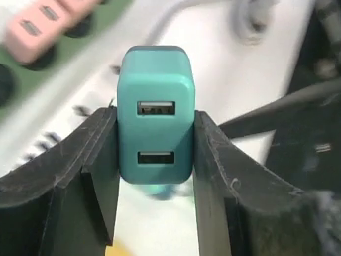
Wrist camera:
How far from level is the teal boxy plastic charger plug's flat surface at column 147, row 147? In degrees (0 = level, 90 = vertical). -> 43°
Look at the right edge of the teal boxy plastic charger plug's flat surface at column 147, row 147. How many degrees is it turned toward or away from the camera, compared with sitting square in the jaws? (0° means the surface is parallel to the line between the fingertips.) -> away by 2°
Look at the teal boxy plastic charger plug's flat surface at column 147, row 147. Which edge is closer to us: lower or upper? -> upper
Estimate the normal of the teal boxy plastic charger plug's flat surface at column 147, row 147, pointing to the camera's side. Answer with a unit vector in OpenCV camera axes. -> [0.02, 0.43, -0.90]
